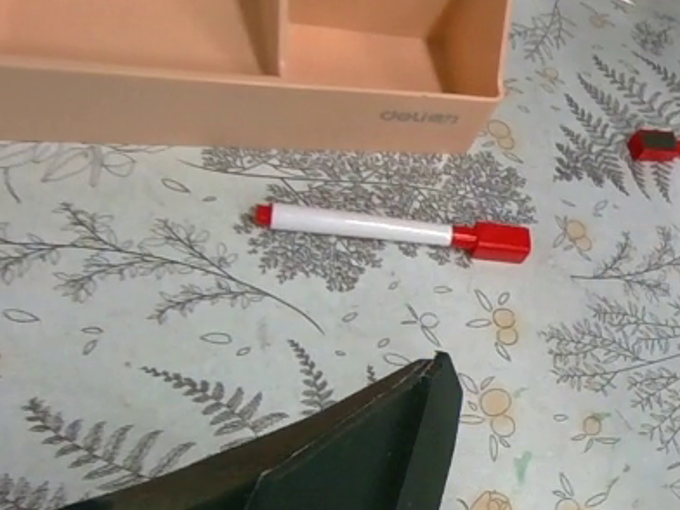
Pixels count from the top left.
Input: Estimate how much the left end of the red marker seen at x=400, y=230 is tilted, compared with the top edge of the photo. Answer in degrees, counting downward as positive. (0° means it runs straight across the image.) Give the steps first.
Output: Ends: left x=253, y=213; right x=530, y=245
Result: -7
